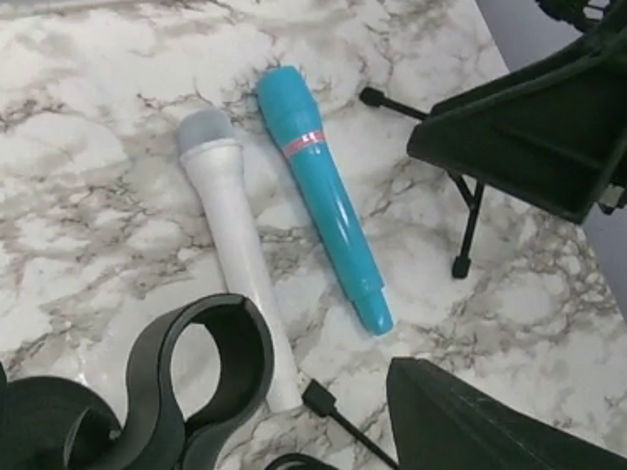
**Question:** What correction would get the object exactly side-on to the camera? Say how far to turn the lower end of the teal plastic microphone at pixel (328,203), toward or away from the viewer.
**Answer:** Turn it away from the viewer by 2°

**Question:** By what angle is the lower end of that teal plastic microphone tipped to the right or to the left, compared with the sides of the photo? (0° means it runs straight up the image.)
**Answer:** Right by 23°

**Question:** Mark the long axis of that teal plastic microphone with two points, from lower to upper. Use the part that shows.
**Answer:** (384,333) and (271,70)

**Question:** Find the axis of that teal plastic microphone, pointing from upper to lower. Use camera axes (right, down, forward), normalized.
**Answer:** [0.40, 0.92, 0.00]

